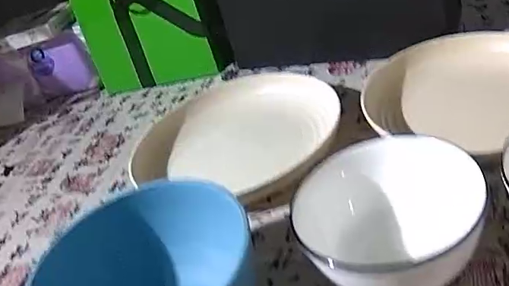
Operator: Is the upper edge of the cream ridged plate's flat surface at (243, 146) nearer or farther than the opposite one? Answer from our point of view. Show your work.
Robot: Normal (right, down, forward): (-0.30, -0.80, -0.52)
Result: Farther.
